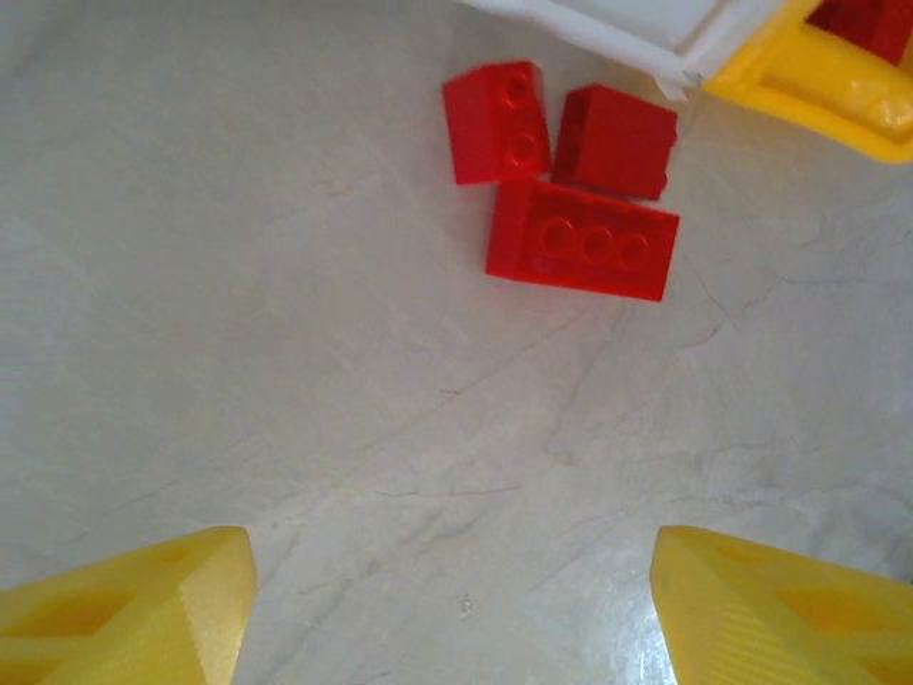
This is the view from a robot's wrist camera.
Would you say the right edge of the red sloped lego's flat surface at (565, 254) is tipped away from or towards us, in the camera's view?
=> Away.
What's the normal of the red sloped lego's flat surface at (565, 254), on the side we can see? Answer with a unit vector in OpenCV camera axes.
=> [0.41, 0.19, -0.89]
